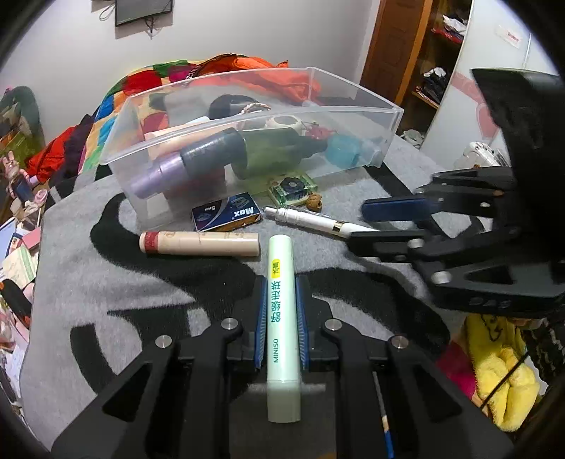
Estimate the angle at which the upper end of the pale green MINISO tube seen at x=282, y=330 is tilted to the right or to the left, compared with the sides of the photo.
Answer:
2 degrees left
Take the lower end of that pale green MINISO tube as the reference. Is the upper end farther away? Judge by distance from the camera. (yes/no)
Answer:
yes
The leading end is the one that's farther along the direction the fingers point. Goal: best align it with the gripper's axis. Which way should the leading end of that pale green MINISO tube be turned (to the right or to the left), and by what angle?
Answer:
turn it 2 degrees right
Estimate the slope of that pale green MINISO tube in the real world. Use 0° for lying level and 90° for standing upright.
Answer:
7 degrees
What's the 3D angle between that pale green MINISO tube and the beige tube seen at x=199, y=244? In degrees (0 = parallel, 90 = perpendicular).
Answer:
87 degrees
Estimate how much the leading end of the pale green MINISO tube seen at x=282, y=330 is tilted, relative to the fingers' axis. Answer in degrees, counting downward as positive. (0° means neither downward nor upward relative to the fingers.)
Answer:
-28
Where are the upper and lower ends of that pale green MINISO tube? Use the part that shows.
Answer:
x=279, y=234 and x=286, y=423
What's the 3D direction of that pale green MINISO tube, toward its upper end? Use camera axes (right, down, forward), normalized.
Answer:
(-0.03, -0.69, 0.72)
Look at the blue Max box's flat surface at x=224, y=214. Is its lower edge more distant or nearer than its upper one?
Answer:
nearer
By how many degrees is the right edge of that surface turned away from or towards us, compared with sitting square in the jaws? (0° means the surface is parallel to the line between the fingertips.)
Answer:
3 degrees away
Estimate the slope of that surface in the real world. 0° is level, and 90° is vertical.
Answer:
2 degrees
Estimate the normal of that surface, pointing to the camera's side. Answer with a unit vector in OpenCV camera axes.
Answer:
(0.06, -0.65, -0.76)
